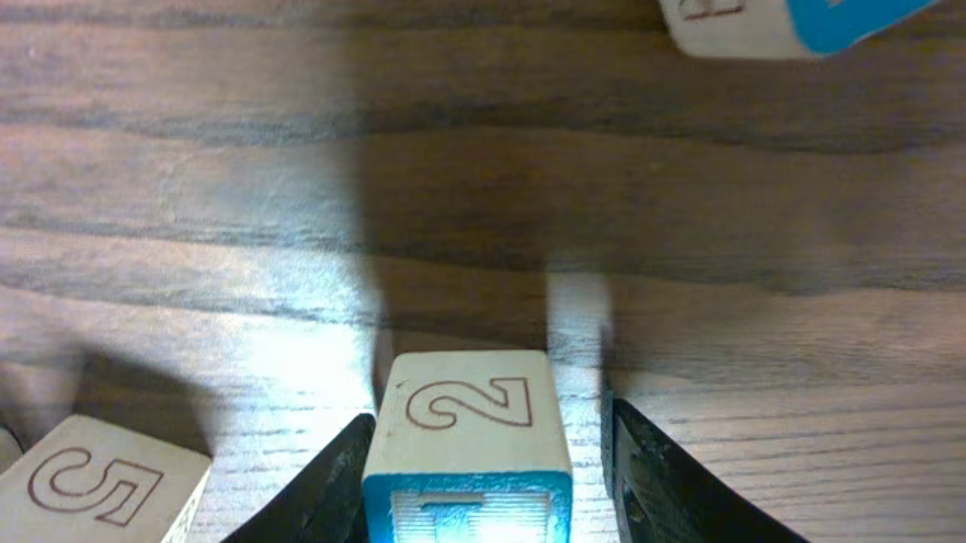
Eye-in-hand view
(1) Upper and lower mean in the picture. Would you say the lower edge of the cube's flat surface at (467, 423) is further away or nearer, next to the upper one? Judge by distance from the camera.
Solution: Nearer.
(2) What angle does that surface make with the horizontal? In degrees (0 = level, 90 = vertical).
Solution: 87°.
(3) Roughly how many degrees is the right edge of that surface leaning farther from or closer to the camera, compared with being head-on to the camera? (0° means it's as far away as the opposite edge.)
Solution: 2° closer.
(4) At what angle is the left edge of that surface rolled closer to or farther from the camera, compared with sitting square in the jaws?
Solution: 1° farther.
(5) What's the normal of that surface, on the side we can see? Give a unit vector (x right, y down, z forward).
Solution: (-0.01, -0.90, -0.44)
